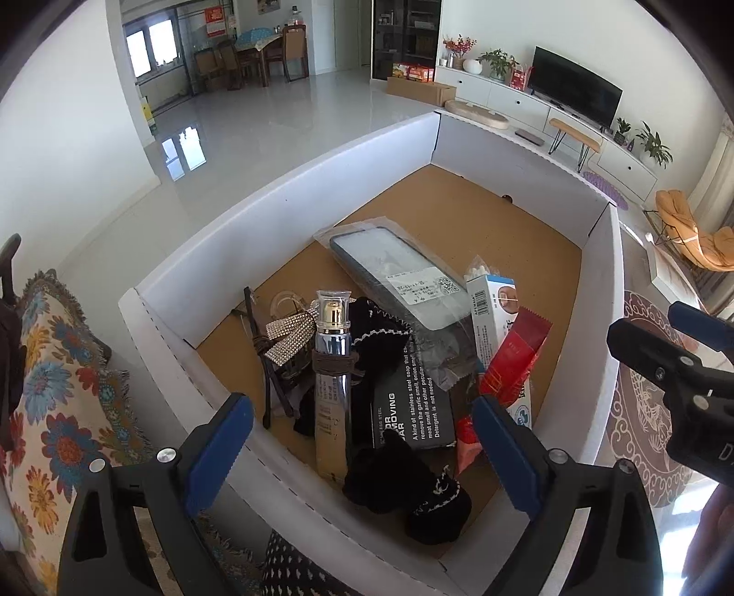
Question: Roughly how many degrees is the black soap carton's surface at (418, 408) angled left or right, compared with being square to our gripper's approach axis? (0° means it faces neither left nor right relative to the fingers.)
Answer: right by 1°

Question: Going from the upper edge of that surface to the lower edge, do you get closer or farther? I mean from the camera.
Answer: closer

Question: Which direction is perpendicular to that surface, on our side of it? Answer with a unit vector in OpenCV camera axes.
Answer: (0.05, -0.56, -0.83)

